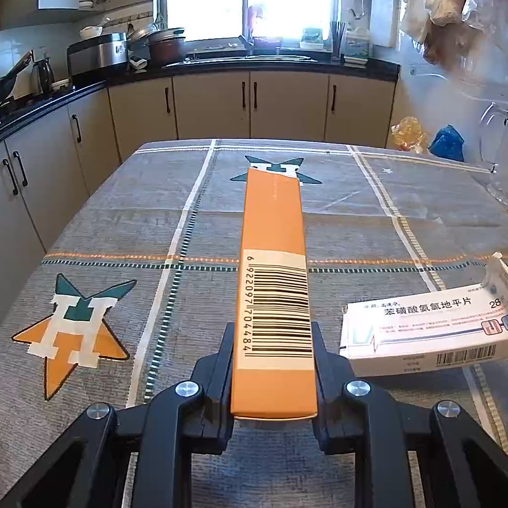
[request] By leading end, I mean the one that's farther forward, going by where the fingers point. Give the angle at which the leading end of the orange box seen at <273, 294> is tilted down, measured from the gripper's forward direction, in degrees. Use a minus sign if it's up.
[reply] -38
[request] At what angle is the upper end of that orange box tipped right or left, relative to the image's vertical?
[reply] Left by 1 degree
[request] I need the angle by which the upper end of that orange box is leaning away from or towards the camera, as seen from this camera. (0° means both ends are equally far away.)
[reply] Away by 35 degrees
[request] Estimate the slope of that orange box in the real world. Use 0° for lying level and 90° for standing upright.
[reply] 13 degrees
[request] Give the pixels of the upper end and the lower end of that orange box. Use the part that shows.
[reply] <271, 168> and <274, 420>
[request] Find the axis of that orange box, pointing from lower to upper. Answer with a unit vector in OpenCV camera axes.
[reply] [0.03, -0.80, 0.60]
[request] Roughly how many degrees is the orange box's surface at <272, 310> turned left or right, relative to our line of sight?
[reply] Right by 9 degrees
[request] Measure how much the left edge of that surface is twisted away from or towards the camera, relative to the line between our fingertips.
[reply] Towards by 8 degrees
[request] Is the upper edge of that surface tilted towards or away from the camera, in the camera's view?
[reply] Away
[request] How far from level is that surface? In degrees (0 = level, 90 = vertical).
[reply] 14 degrees
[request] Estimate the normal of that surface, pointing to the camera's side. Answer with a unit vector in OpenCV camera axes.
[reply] [0.10, -0.59, -0.80]
